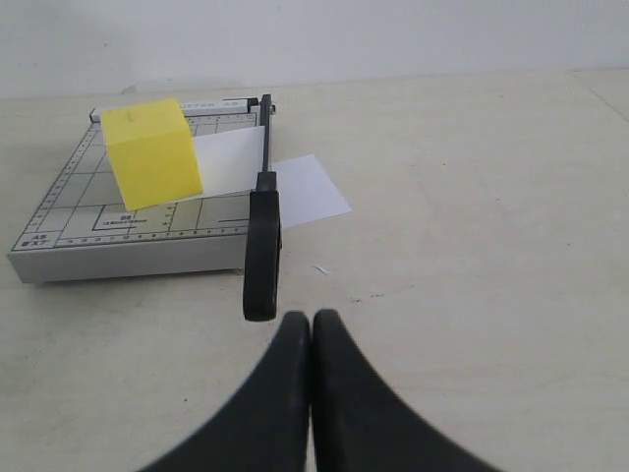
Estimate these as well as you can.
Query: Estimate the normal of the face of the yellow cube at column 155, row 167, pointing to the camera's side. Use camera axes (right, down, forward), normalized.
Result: [0.38, 0.59, -0.71]
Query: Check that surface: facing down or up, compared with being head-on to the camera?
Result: Down
